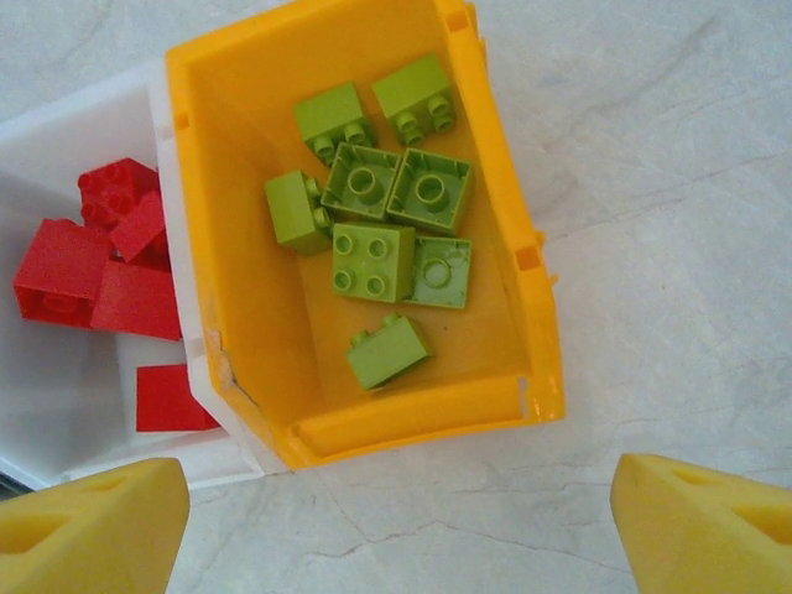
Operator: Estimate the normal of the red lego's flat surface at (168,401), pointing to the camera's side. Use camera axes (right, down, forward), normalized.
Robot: (-0.23, -0.09, -0.97)
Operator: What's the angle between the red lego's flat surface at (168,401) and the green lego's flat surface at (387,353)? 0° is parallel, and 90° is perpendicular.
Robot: 2°
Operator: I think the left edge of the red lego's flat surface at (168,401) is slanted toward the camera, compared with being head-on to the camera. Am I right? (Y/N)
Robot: N
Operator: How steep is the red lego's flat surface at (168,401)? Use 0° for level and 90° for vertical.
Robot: 1°
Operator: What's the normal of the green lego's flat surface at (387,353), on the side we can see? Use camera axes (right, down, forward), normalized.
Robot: (-0.21, -0.12, -0.97)
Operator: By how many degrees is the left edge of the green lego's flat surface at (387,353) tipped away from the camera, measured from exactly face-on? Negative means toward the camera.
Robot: 13
